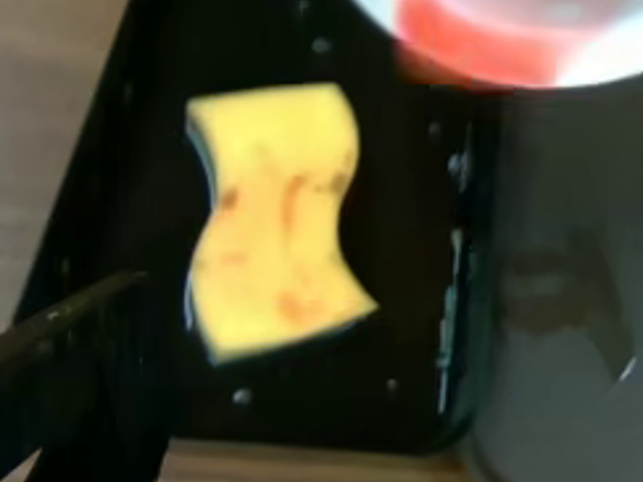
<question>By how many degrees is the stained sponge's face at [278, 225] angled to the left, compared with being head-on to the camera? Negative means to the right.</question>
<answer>-6</answer>
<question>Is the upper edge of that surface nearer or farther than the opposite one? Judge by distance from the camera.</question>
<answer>Farther</answer>
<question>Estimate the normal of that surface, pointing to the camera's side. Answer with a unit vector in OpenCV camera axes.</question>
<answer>(0.14, -0.22, -0.96)</answer>
